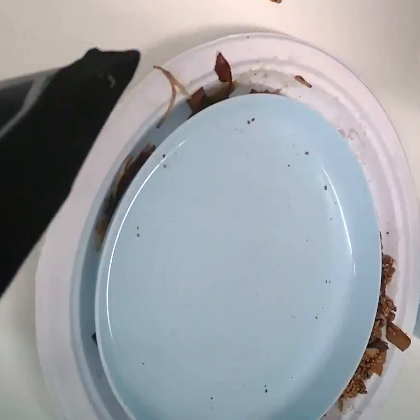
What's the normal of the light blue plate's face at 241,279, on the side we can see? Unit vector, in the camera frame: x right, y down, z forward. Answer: [0.55, 0.13, -0.83]
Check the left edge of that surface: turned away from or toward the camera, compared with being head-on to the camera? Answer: Toward
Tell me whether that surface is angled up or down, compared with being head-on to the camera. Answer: Down
